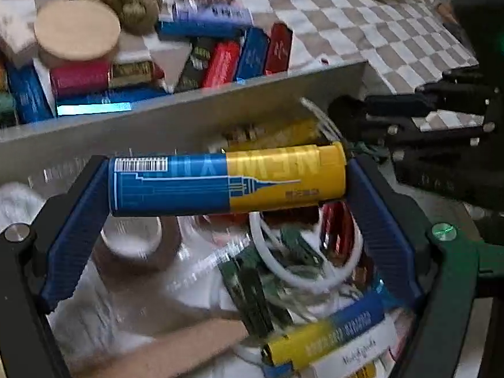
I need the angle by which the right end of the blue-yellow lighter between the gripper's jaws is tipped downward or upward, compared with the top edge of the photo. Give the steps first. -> Ends: right [347, 169]; left [108, 189]
Result: 5° up.
